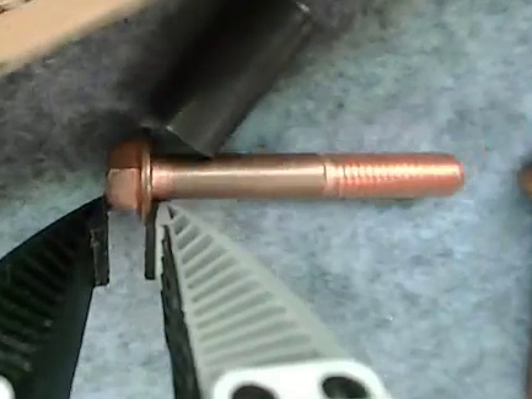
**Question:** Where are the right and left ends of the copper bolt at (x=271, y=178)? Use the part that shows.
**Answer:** (x=463, y=172) and (x=106, y=182)

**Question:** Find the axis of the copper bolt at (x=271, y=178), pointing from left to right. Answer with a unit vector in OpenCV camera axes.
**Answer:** x=0.97, y=-0.04, z=0.22

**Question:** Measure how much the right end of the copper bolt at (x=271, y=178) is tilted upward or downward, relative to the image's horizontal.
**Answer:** Upward by 2 degrees

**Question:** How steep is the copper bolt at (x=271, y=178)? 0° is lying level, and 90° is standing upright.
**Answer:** 2 degrees

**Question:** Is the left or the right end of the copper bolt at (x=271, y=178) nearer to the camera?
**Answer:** The left end

